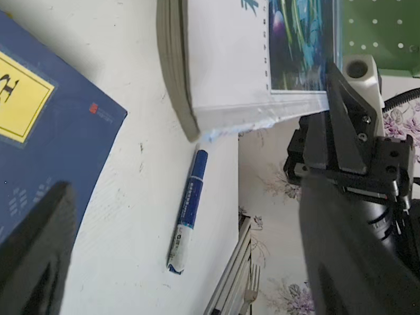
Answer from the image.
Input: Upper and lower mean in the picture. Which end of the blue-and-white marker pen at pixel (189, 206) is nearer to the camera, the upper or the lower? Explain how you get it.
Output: Ends: upper (203, 149); lower (173, 272)
Axis, lower to upper (right, down, forward): [0.25, -0.91, 0.34]
Result: lower
